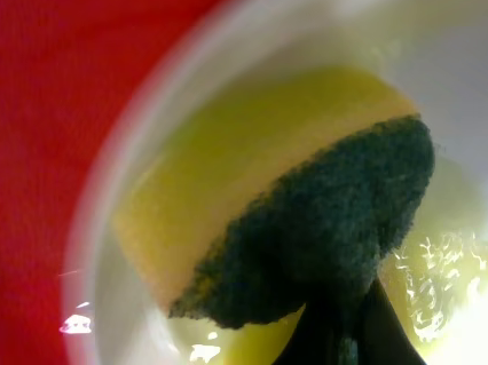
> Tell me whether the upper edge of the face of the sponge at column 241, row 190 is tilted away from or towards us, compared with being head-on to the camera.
towards
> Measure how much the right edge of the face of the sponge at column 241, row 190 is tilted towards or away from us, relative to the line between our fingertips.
towards by 4°
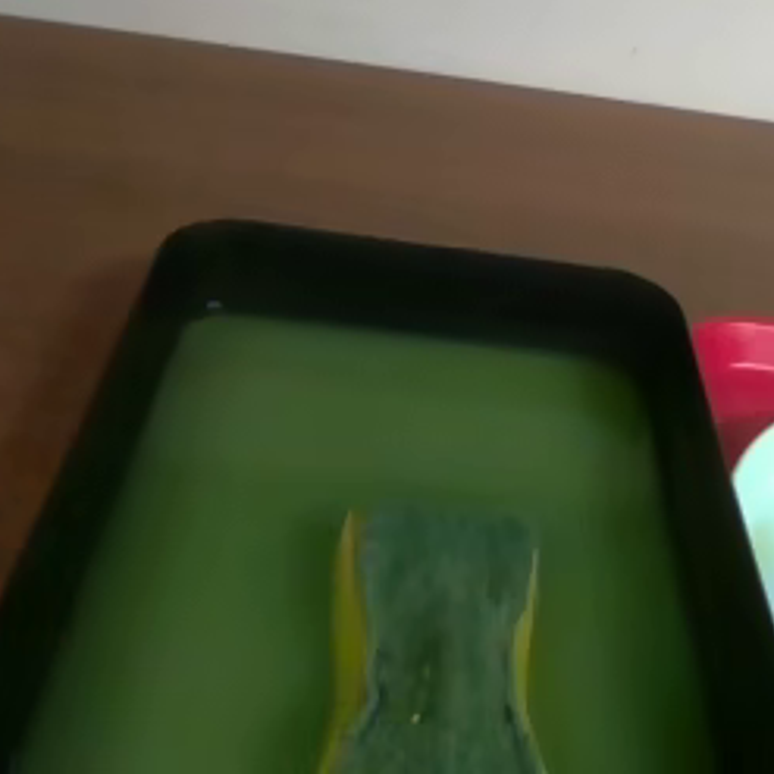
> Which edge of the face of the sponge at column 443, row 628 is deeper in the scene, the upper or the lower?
upper
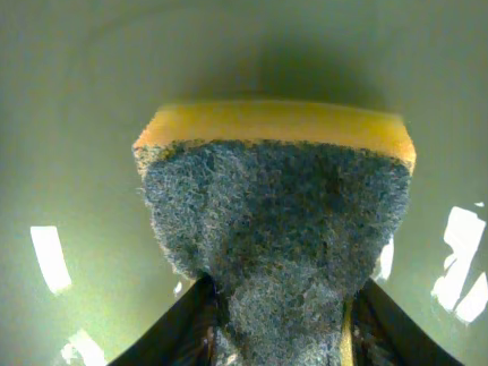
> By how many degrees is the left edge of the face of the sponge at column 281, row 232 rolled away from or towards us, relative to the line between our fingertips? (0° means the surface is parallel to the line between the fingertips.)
away by 3°
